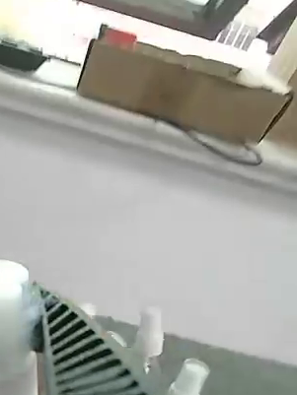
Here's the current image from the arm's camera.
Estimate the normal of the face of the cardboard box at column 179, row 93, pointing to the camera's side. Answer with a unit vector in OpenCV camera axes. x=-0.01, y=0.49, z=-0.87
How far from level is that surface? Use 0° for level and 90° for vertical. 83 deg
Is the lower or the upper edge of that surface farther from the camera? The lower edge
